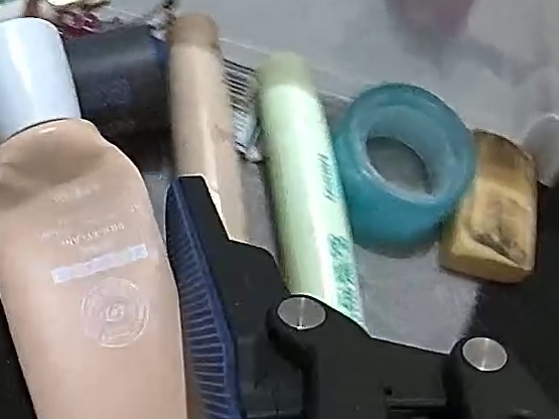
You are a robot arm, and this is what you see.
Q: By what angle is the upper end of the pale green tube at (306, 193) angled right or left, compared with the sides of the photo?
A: 12 degrees left
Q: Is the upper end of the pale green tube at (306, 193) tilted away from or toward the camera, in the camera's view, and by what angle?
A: 26 degrees away
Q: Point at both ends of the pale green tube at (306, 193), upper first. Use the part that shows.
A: (274, 54) and (331, 332)
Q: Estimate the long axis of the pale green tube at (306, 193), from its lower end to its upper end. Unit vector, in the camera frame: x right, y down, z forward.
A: x=-0.18, y=-0.90, z=0.40
